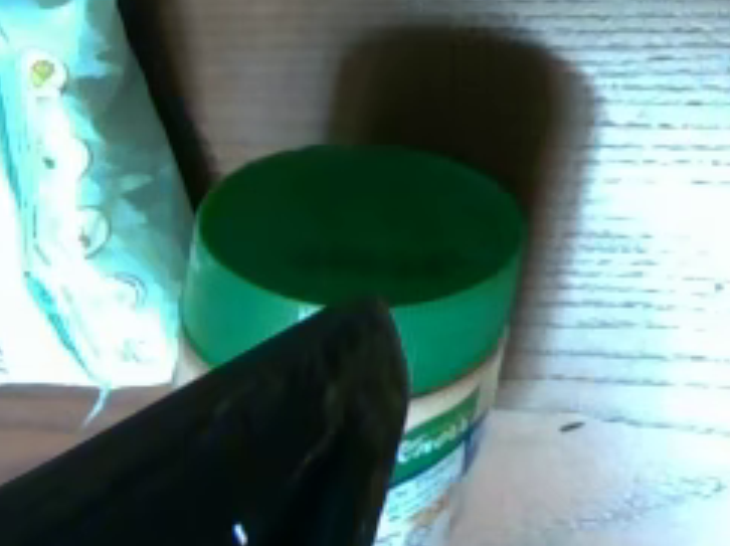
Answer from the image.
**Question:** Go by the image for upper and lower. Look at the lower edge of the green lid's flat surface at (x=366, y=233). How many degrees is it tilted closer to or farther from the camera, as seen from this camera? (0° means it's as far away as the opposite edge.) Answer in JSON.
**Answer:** {"direction": "closer", "degrees": 52}

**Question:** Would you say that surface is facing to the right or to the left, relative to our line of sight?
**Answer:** right

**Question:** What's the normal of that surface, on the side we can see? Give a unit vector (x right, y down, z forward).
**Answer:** x=0.13, y=-0.76, z=-0.63

